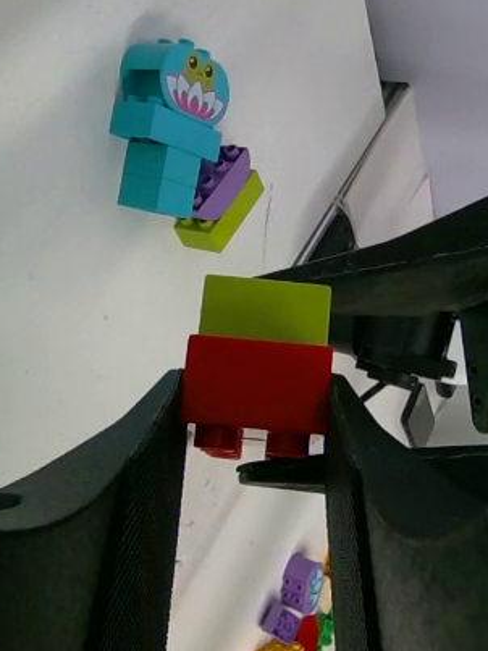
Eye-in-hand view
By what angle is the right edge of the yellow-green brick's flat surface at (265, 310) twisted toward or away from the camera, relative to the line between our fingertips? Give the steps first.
Normal (right, down, forward): x=-0.04, y=-0.22, z=-0.98
Line between the fingertips: x=1.00, y=0.01, z=-0.07
Result: away by 1 degree
